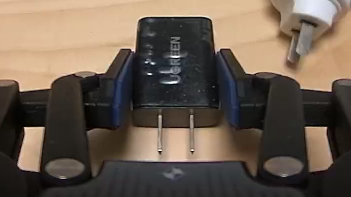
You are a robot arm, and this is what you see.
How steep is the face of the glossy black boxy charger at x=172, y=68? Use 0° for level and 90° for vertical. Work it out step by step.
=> Normal (right, down, forward): x=-0.01, y=-0.38, z=-0.92
Up: x=0.05, y=-0.37, z=-0.93
Result: 3°
